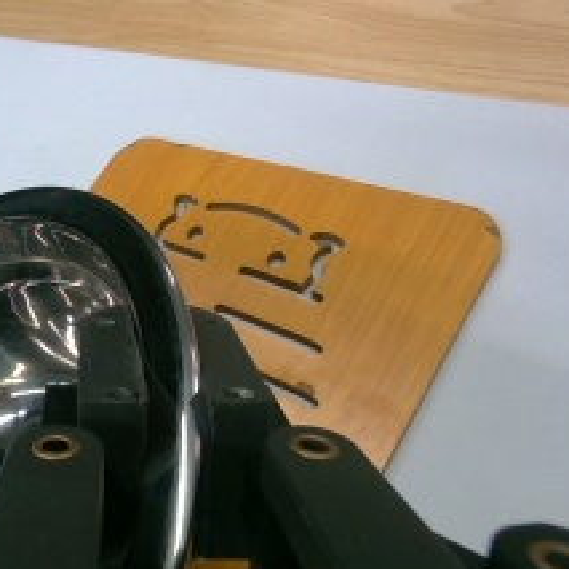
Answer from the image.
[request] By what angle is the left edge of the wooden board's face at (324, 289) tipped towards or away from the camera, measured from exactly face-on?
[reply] 8° away from the camera
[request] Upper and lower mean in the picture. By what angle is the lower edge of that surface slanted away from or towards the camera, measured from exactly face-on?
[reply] 31° towards the camera
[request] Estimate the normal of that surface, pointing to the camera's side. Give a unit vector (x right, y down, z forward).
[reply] [-0.17, -0.51, -0.84]
